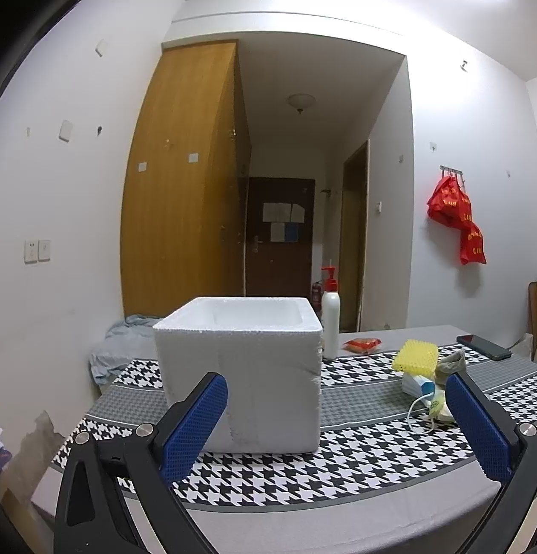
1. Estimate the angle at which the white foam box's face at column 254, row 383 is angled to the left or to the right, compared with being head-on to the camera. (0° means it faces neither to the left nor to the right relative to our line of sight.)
Left by 6 deg
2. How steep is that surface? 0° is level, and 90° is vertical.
90 deg
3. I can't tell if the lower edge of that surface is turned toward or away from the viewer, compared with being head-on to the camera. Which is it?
Away
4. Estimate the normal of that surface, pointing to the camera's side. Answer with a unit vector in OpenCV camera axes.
x=-0.05, y=0.11, z=-0.99
